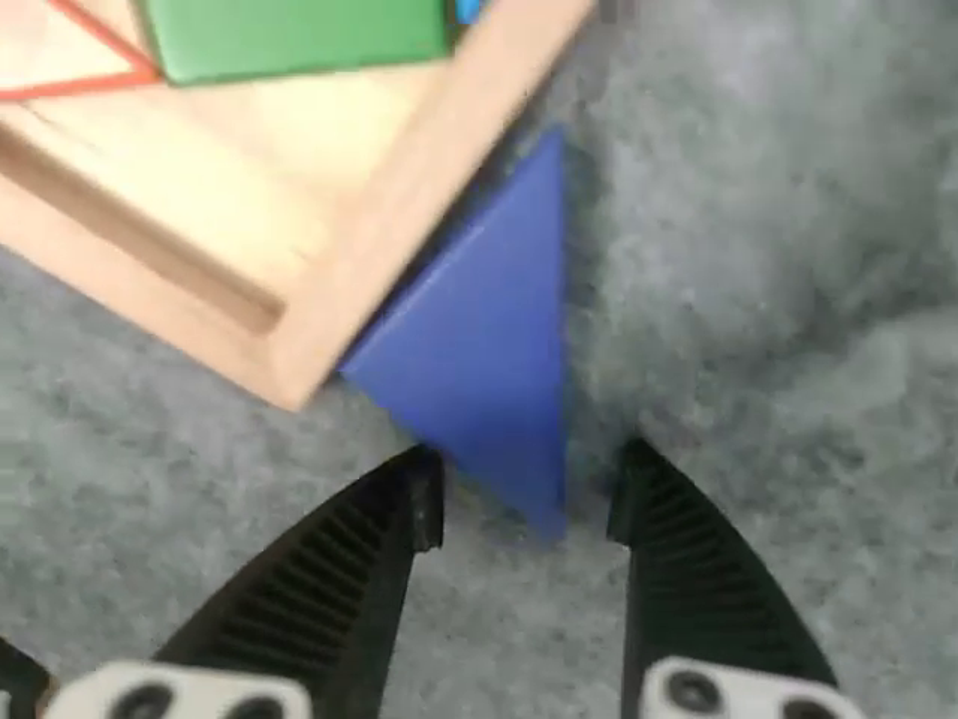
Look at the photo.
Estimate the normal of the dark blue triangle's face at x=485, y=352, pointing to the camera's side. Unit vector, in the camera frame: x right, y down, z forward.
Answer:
(-0.03, 0.45, -0.89)
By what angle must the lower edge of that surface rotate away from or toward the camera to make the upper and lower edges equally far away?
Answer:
Turn it 26 degrees toward the camera
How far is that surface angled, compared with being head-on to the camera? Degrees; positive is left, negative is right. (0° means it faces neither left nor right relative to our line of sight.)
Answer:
2
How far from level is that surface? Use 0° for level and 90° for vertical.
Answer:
4 degrees
